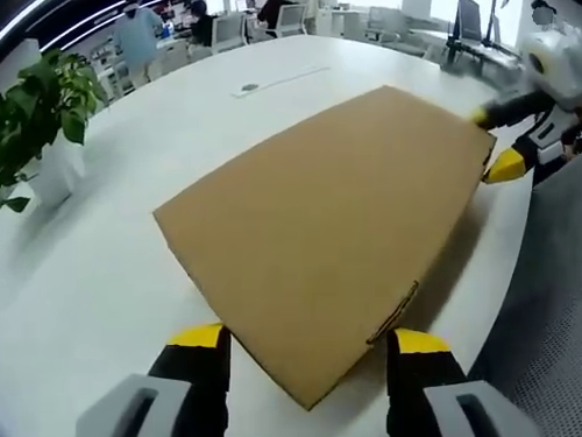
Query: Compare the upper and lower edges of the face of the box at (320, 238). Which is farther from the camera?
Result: the upper edge
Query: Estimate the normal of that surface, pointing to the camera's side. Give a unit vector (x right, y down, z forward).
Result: (-0.05, -0.62, -0.78)
